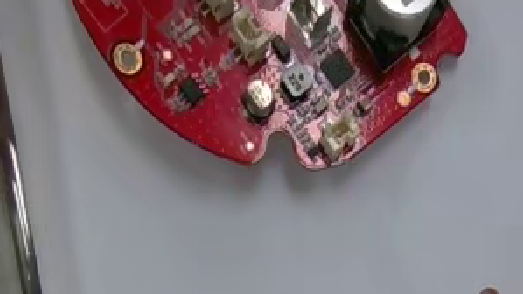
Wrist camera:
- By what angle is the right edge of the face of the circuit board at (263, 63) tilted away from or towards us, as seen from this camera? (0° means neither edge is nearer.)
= 3° away from us.
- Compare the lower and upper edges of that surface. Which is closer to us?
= The lower edge.
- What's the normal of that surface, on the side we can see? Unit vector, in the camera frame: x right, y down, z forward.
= [0.03, -0.27, -0.96]
